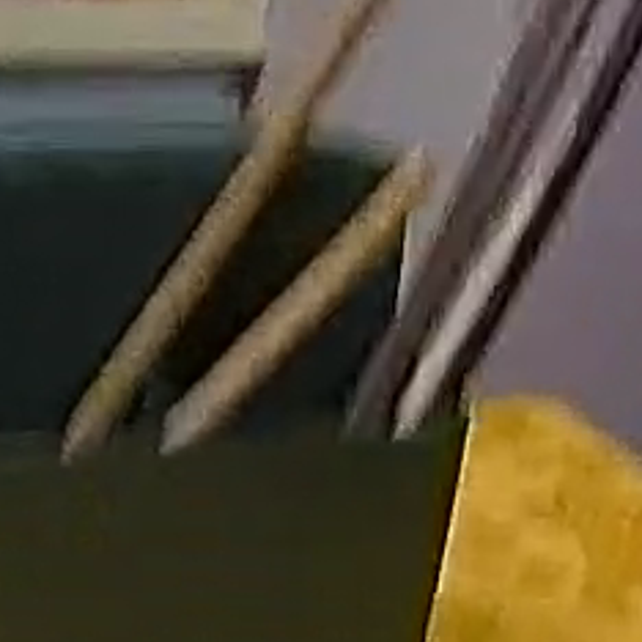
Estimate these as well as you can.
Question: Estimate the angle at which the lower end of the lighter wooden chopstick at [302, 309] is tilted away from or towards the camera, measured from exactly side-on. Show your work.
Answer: Ends: lower [168, 454]; upper [433, 164]
Axis, upper to lower (right, down, forward): x=-0.68, y=0.72, z=0.16
Result: away from the camera by 10 degrees

